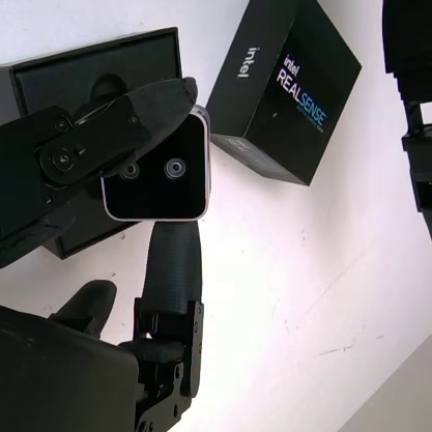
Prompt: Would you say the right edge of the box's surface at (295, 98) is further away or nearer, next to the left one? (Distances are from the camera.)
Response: Further away

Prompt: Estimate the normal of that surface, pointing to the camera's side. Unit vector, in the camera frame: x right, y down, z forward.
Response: (0.72, 0.27, -0.64)

